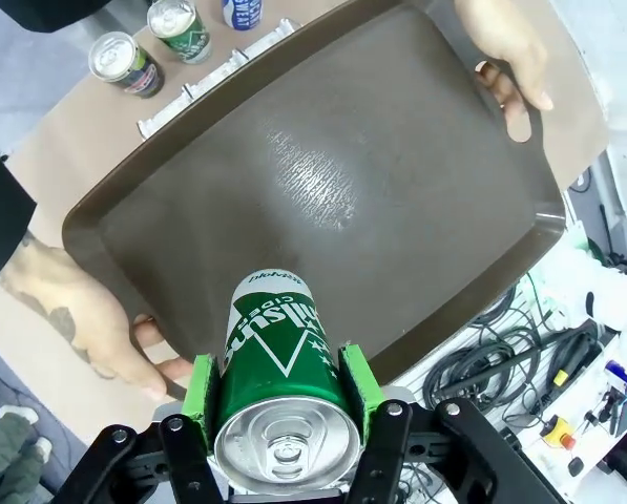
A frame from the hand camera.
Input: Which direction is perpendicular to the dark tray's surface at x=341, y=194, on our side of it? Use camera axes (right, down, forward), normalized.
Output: (0.14, 0.22, -0.97)
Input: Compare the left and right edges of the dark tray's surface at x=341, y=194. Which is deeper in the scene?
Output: the right edge
